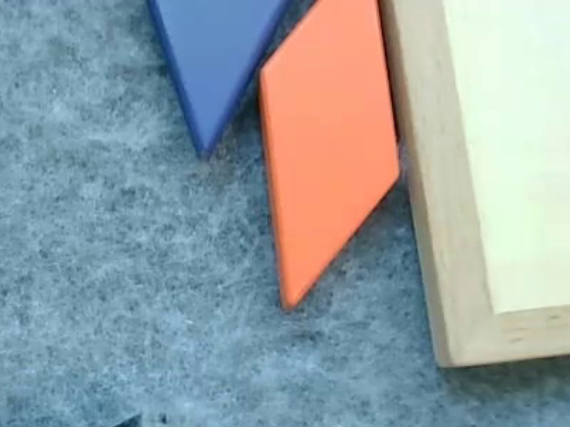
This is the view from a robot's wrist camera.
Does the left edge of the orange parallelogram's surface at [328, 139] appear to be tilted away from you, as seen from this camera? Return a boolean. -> false
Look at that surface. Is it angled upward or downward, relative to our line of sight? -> up
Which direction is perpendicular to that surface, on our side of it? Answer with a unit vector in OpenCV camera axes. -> x=0.17, y=-0.25, z=-0.95
